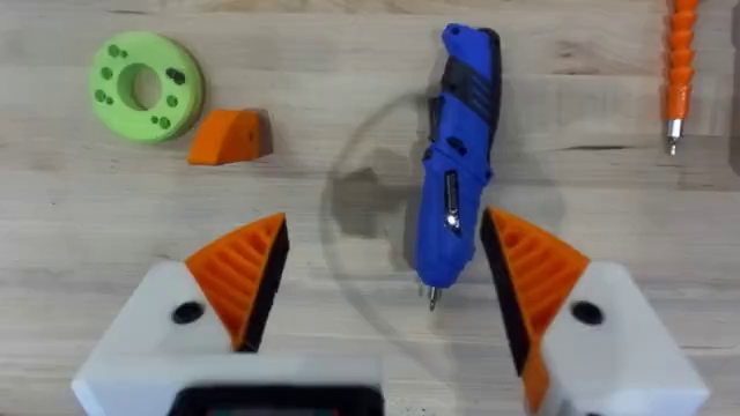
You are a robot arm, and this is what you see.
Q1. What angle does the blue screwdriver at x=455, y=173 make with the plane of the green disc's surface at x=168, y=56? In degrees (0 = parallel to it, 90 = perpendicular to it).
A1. 3°.

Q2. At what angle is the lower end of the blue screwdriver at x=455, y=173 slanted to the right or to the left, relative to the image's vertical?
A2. 10° left.

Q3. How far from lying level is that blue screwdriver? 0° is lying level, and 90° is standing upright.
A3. 3°.

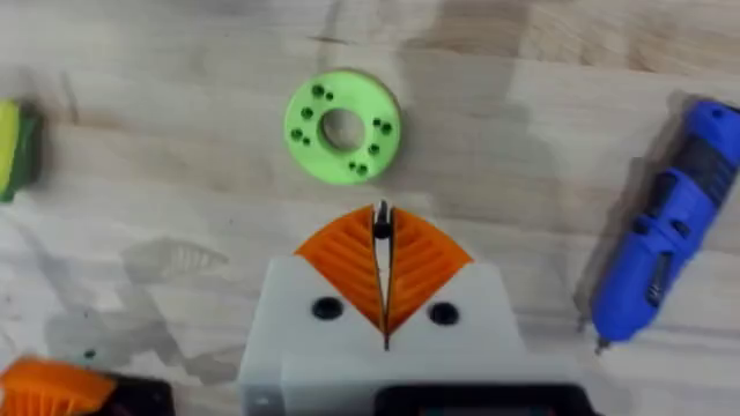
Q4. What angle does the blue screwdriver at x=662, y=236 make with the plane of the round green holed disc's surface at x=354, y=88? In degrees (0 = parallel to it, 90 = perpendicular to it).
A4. 3°.

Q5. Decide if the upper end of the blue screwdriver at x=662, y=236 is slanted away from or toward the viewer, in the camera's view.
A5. Toward.

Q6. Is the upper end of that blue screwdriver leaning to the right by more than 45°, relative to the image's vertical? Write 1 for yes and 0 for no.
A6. 0

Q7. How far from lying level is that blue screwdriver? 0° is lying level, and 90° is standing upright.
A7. 3°.

